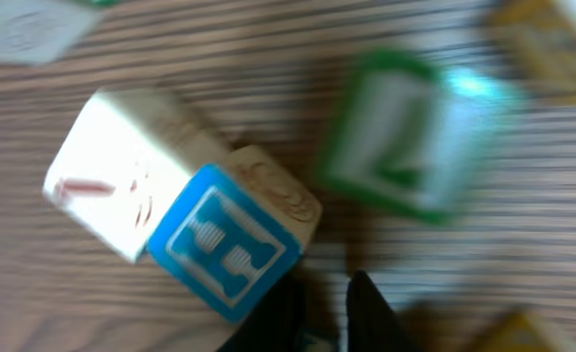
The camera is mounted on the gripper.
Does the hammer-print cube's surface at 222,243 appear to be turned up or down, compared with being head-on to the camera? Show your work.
Normal (right, down, forward): (-0.19, 0.18, -0.96)
Result: down

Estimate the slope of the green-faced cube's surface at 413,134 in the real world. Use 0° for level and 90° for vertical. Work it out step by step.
Normal (right, down, forward): (-0.26, 0.22, -0.94)
Up: (-0.26, 0.22, -0.94)
Result: 0°

